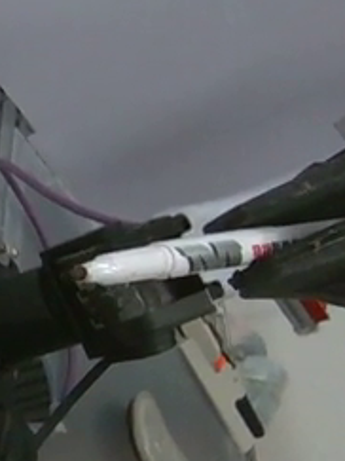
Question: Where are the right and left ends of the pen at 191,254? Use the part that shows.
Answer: 330,229 and 72,277

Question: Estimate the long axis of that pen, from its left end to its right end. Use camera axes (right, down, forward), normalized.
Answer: [0.64, -0.11, 0.76]

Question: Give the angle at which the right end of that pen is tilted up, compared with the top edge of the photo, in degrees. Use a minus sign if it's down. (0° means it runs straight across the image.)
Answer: 10

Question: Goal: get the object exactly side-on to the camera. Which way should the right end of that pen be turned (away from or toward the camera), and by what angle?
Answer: turn it toward the camera by 51°

